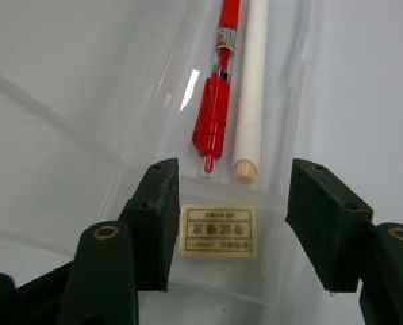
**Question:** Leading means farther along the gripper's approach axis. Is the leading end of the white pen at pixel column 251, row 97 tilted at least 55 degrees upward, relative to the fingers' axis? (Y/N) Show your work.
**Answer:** Ends: upper column 258, row 0; lower column 244, row 182
Axis, lower to upper (right, down, forward): x=0.14, y=-0.89, z=0.43
Fingers: x=0.03, y=-0.32, z=0.95
Result: N

